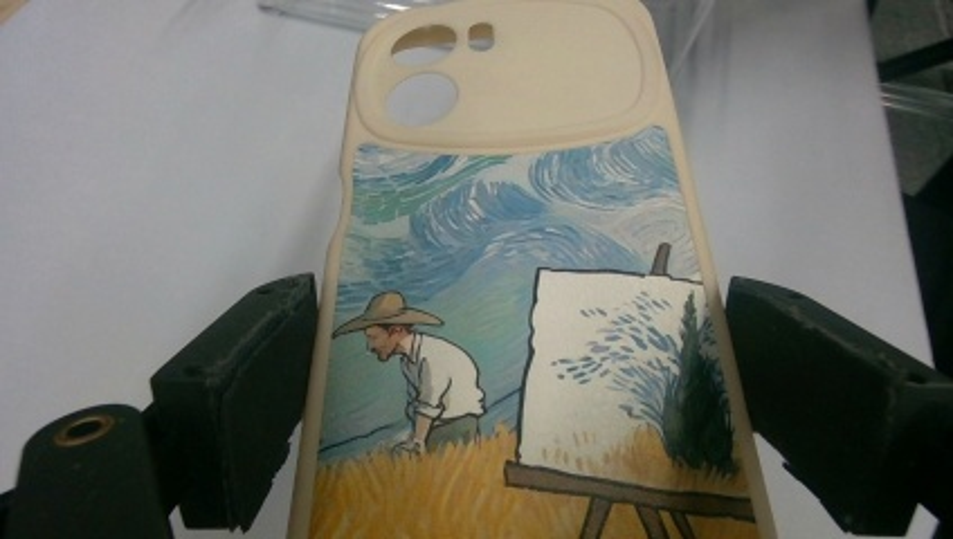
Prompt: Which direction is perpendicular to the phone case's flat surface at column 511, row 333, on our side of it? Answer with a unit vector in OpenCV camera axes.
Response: x=0.01, y=-0.44, z=-0.90

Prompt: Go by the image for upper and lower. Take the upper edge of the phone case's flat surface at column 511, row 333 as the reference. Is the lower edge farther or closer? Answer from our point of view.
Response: Closer.

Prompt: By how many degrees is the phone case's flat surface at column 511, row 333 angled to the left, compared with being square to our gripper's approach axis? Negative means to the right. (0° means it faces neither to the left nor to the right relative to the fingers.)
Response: 0

